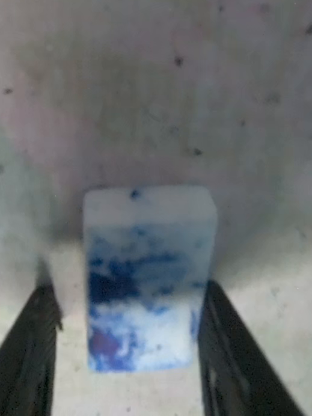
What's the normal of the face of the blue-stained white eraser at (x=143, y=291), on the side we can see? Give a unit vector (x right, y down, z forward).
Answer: (0.15, 0.65, -0.74)
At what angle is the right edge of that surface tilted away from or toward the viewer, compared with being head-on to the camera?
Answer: Away from the viewer by 10°.
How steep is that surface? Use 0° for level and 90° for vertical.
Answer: 4°.
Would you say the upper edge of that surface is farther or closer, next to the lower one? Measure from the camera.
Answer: Closer.
